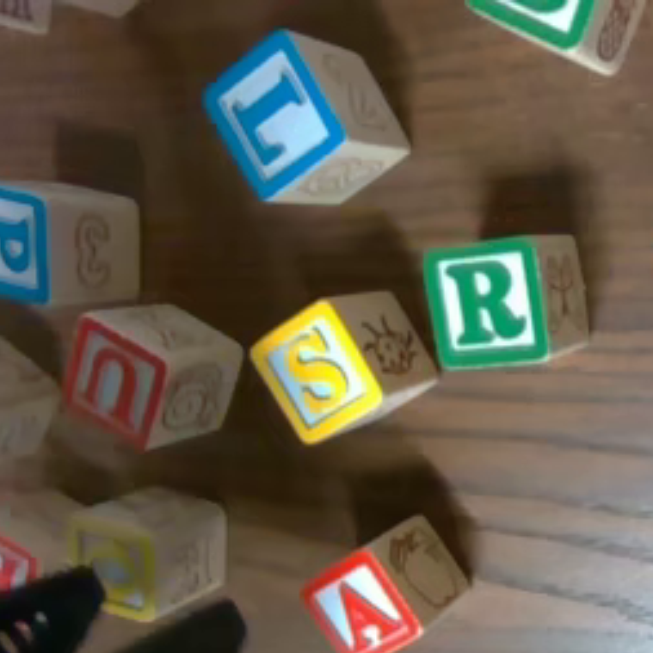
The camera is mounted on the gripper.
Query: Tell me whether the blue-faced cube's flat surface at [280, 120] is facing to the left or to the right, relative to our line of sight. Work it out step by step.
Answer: Normal (right, down, forward): (-0.59, 0.14, -0.79)
Result: To the left
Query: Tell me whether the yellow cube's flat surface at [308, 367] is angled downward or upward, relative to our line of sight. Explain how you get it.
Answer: Normal (right, down, forward): (-0.59, 0.15, -0.79)
Result: Downward
